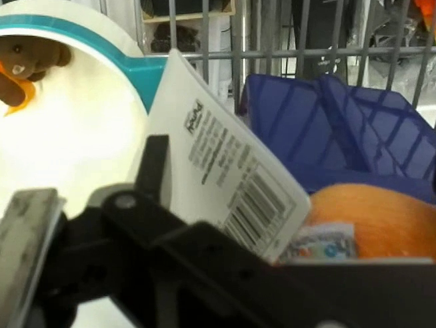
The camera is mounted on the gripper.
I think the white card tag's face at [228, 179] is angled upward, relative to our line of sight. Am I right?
No
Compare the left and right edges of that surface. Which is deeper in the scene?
Left
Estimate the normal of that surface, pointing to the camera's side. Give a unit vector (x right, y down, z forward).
[-0.72, 0.28, -0.63]
